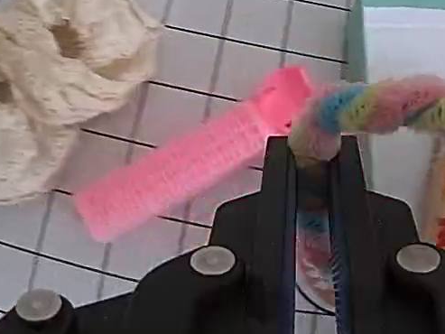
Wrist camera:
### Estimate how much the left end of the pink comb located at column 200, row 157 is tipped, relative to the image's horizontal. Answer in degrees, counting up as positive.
-31

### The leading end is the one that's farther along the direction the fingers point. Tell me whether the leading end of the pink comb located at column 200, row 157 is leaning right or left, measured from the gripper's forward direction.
right

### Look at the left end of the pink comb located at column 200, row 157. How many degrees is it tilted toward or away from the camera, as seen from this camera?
5° toward the camera

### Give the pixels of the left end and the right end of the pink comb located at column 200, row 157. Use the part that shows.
column 85, row 226 and column 315, row 86

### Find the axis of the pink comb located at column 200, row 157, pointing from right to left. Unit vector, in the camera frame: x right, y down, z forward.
[-0.84, 0.53, -0.11]

